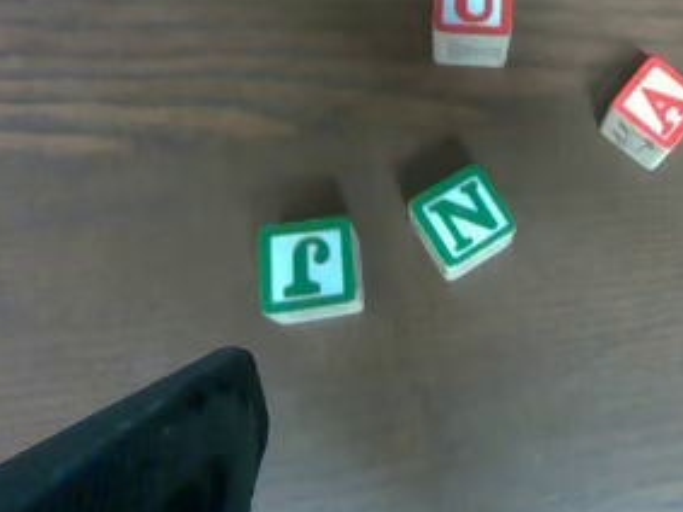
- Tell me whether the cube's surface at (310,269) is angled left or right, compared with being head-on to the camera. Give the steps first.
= Normal (right, down, forward): (-0.13, -0.18, -0.97)
Result: Left
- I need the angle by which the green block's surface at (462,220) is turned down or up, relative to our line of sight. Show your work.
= Normal (right, down, forward): (-0.12, -0.16, -0.98)
Result: 12° up
